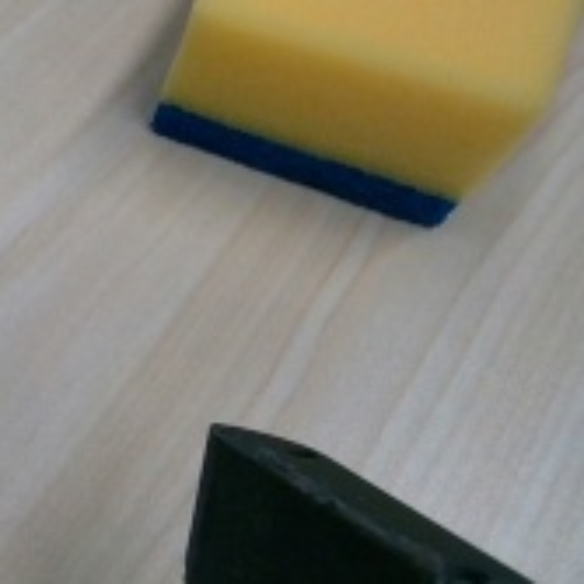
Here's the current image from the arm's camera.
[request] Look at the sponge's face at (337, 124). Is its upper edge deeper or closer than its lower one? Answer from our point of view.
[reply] Closer.
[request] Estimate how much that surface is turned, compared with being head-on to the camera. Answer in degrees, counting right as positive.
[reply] -14
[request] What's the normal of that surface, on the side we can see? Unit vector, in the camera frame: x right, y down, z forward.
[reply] (-0.25, 0.69, -0.68)
